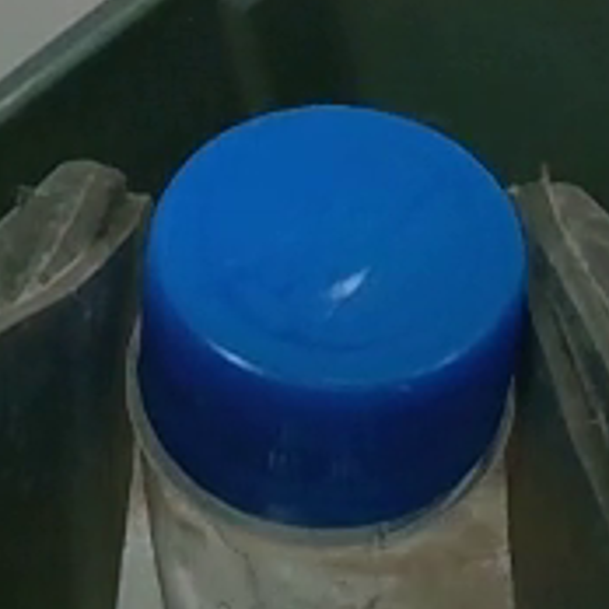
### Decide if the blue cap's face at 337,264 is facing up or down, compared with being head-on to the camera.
up

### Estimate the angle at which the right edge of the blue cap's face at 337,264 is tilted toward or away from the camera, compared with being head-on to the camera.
1 deg toward

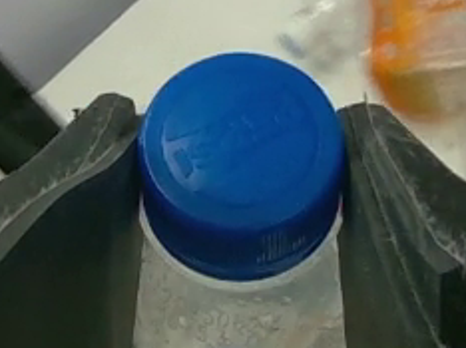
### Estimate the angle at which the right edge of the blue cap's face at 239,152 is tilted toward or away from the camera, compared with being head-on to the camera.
3 deg toward

